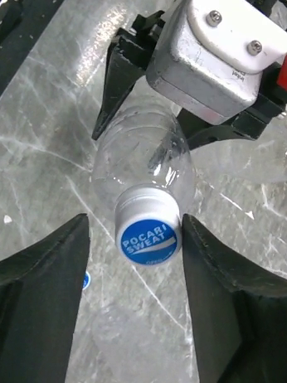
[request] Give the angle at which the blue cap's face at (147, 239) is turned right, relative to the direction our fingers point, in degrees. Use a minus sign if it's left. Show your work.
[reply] Normal (right, down, forward): (0.04, 0.37, -0.93)
Fingers: (0.01, -0.79, 0.62)
Result: 4
